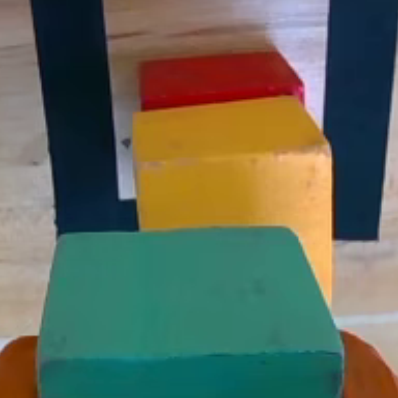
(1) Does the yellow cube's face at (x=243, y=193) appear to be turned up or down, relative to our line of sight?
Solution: down
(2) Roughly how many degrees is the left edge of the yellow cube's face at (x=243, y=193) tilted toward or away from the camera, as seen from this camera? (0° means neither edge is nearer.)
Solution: 7 degrees toward
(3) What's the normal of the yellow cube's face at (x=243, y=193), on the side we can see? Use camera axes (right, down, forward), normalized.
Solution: x=0.06, y=0.33, z=-0.94
